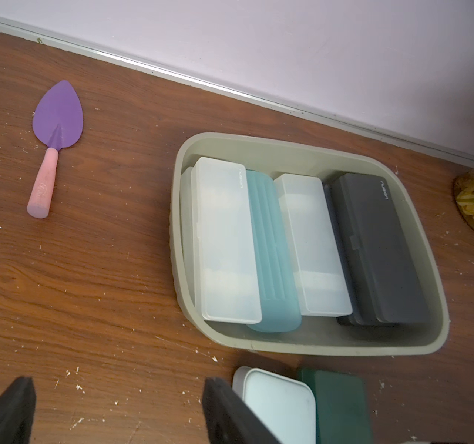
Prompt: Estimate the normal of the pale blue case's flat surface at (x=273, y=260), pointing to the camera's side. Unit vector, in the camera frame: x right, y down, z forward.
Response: [0.54, -0.35, -0.77]

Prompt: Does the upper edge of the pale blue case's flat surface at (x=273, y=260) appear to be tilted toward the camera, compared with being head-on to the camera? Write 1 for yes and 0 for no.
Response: 0

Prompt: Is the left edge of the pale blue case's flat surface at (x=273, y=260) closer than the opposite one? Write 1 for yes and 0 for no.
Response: 1

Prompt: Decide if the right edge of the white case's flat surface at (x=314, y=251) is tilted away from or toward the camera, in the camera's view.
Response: away

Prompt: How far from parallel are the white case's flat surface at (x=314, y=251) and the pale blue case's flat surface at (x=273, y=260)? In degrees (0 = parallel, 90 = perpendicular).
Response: 2 degrees

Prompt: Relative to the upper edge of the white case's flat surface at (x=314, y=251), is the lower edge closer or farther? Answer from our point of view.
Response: closer

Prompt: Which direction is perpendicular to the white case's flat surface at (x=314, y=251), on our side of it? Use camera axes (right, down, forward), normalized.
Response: [0.51, -0.36, -0.78]

